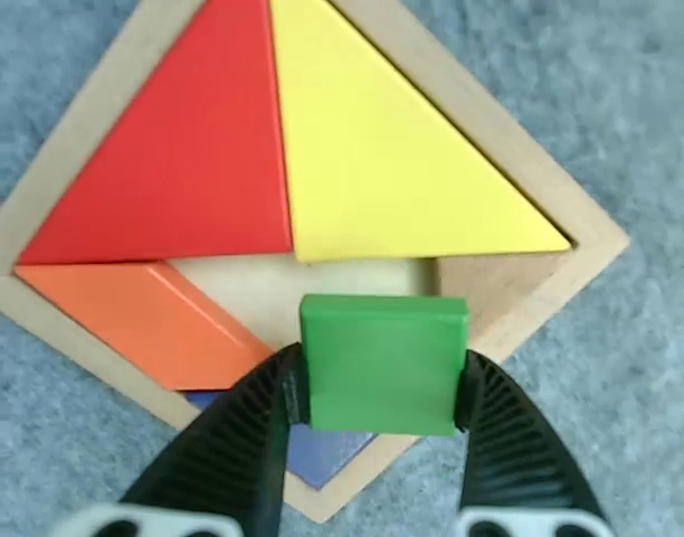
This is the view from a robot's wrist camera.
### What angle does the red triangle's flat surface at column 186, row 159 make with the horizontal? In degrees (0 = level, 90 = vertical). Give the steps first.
Normal (right, down, forward): (-0.04, 0.29, -0.96)
Up: (-0.03, 0.30, -0.95)
Result: 1°

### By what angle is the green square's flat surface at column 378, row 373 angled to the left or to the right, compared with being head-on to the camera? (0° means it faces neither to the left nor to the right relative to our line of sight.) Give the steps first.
Normal (right, down, forward): (-0.12, 0.41, -0.90)
Result: 4° to the left

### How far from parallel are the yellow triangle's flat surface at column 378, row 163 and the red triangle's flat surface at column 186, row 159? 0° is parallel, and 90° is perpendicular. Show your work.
Normal (right, down, forward): (-0.03, 0.27, -0.96)
Other normal: (-0.04, 0.29, -0.96)
Result: 2°

